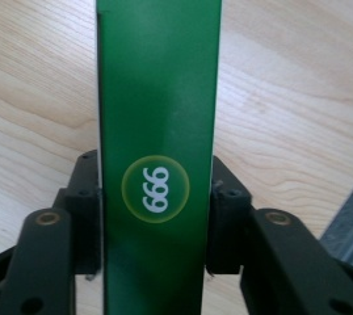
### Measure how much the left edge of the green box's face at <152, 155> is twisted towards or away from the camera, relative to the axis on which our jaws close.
2 degrees away from the camera

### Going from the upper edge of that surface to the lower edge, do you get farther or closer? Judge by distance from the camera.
Farther

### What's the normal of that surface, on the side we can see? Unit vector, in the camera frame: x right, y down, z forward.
x=0.15, y=0.21, z=-0.97

